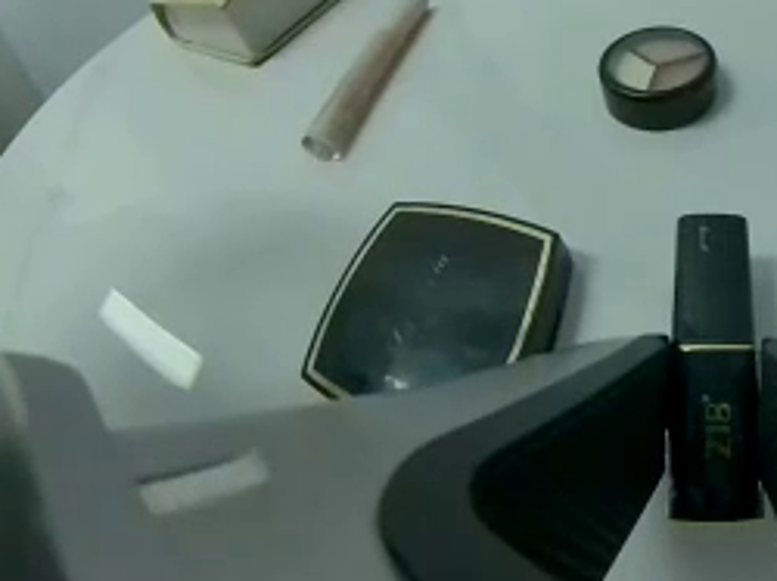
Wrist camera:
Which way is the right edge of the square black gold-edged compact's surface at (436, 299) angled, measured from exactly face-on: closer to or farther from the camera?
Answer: closer to the camera
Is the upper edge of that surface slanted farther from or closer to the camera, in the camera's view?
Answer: farther from the camera
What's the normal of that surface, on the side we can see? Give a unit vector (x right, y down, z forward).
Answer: (-0.50, -0.44, -0.75)
